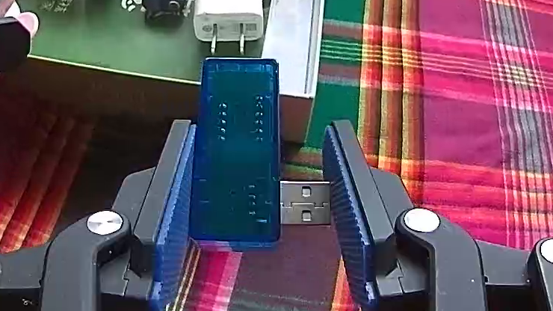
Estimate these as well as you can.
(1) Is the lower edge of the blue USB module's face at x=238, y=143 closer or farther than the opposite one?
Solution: Closer.
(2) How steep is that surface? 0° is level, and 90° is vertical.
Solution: 11°.
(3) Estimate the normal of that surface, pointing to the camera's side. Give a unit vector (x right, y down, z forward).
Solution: x=-0.06, y=-0.30, z=-0.95
